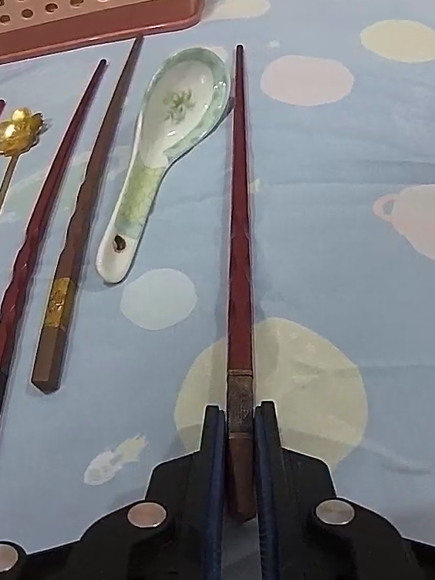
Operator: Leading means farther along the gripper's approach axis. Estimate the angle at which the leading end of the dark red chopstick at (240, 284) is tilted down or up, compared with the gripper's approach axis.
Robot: 40 deg up
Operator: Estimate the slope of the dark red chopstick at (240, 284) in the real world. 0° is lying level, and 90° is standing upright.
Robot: 2 deg
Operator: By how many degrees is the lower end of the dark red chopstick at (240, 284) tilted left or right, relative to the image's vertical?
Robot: 0 deg
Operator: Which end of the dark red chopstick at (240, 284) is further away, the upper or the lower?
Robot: upper
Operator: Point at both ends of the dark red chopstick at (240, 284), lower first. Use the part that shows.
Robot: (240, 523) and (240, 45)
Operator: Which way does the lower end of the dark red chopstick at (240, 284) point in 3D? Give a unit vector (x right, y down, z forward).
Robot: (-0.03, 0.80, -0.60)
